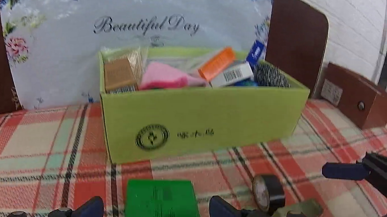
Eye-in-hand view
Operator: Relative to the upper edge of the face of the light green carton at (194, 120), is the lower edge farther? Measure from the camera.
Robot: yes
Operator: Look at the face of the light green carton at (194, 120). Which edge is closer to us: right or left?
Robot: left
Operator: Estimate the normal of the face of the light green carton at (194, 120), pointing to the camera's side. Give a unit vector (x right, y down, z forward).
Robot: x=0.37, y=0.52, z=-0.77
